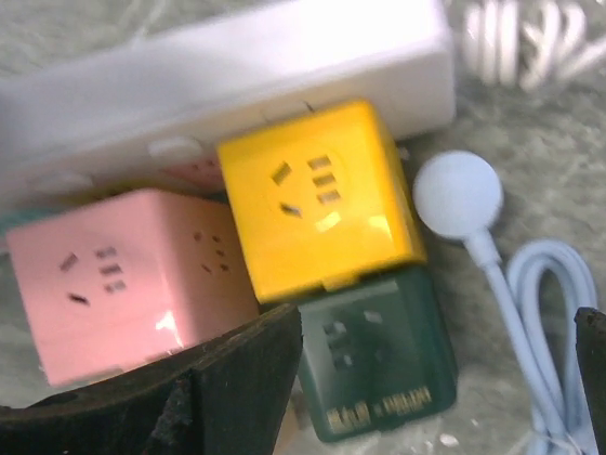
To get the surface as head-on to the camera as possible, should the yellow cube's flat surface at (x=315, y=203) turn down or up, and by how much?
Turn it 6° down

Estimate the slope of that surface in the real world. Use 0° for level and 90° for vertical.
1°

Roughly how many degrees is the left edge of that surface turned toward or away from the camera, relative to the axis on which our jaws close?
3° away

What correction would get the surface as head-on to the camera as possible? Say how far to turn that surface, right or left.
Turn it 20° right

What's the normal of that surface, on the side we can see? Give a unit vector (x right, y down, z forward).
x=-0.36, y=-0.05, z=-0.93

